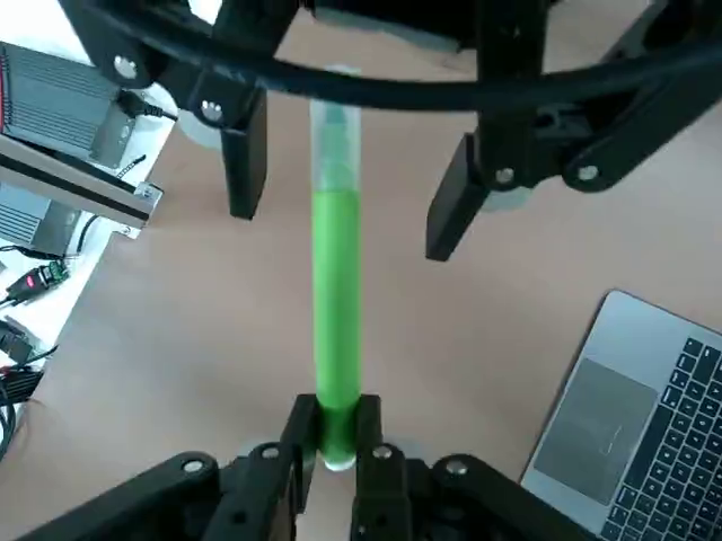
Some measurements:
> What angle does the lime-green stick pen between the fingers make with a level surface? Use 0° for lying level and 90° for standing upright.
26°
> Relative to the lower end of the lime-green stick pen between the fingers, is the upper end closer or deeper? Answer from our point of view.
closer
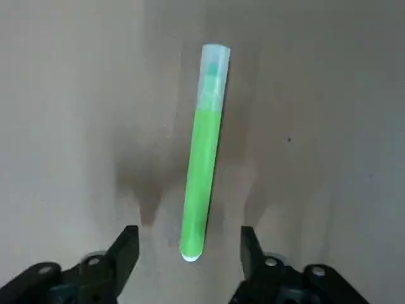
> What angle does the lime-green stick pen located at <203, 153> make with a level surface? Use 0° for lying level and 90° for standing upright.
1°
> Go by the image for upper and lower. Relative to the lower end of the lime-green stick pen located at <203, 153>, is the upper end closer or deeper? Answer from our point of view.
closer
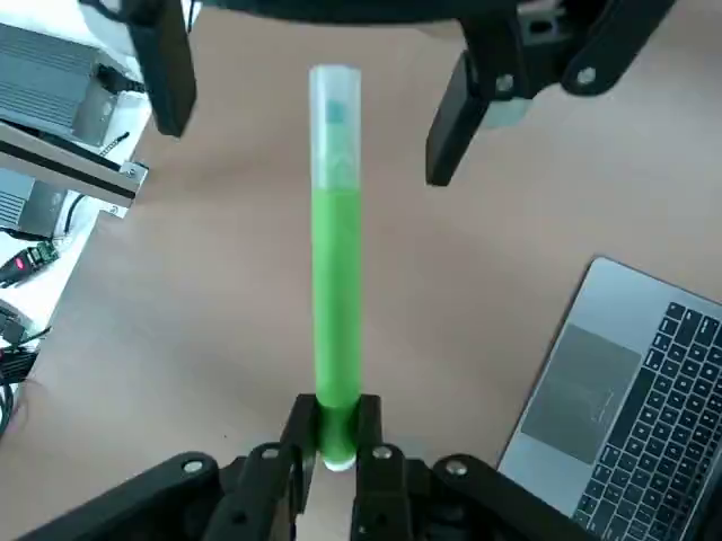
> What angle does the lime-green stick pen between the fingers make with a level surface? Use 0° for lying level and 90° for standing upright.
16°
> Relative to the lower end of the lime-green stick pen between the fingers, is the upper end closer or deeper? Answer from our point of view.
closer
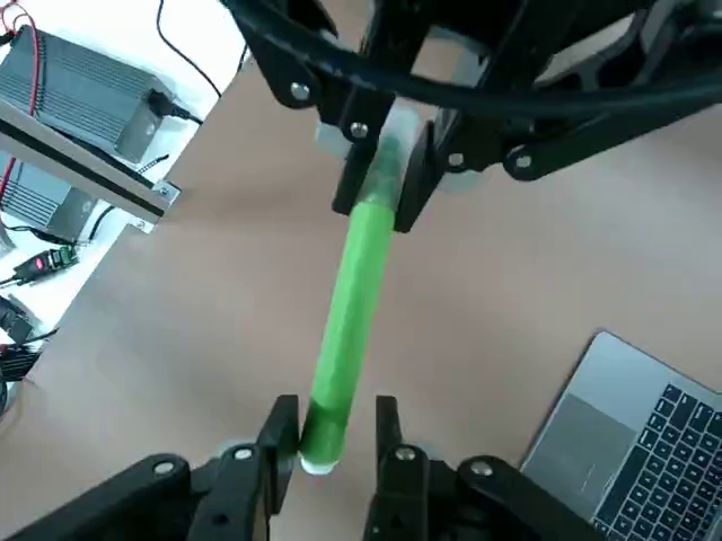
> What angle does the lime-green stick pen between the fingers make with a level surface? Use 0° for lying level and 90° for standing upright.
3°
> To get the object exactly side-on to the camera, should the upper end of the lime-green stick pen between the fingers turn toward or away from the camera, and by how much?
turn it toward the camera by 4°
